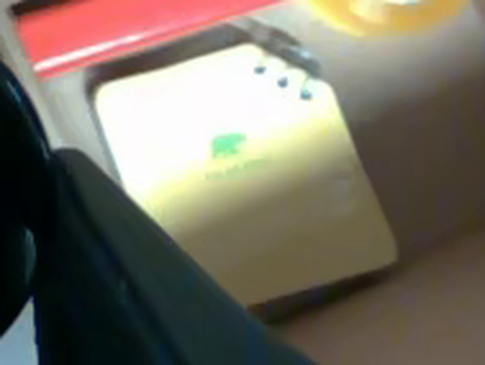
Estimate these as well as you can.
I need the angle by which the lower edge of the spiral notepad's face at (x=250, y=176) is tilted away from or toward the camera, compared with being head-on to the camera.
5 deg away.
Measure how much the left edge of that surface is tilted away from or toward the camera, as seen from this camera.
23 deg toward.
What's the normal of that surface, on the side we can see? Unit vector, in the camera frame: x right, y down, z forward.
x=0.38, y=0.08, z=-0.92
